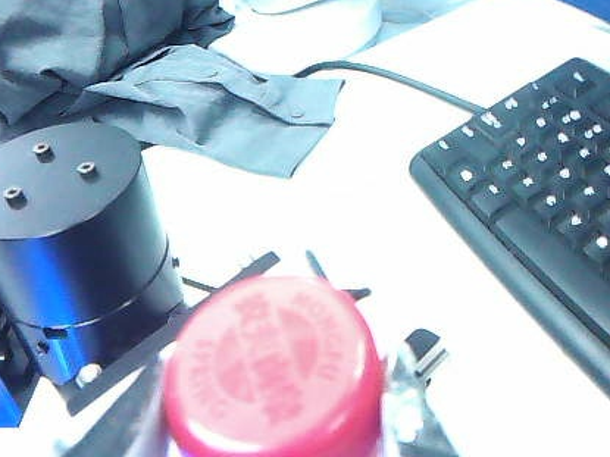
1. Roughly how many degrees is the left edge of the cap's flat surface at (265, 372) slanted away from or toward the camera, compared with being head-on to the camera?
Away from the camera by 5°.
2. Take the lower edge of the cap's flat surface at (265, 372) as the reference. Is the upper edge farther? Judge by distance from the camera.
Yes.
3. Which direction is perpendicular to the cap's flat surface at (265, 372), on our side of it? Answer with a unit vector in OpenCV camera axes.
x=-0.03, y=-0.71, z=-0.71
